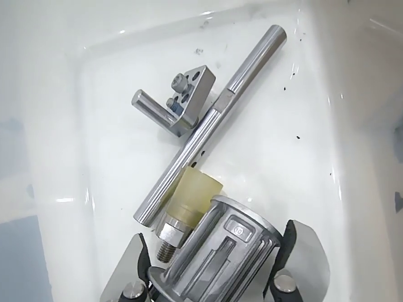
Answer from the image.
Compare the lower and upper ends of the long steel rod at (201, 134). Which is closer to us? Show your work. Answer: Ends: lower (138, 222); upper (281, 27)
Axis, upper to lower (right, down, forward): x=-0.60, y=0.78, z=-0.16
Result: Lower.
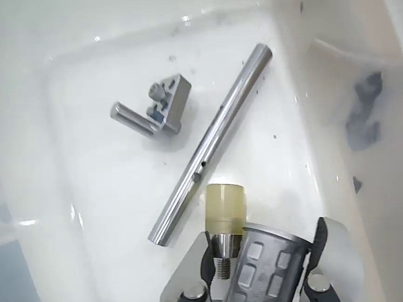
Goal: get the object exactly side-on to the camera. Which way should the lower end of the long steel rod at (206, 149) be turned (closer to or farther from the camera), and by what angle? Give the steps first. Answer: Ends: lower (155, 244); upper (264, 44)
Axis, upper to lower (right, down, forward): x=-0.49, y=0.86, z=-0.16
Result: Turn it 12 deg farther from the camera.
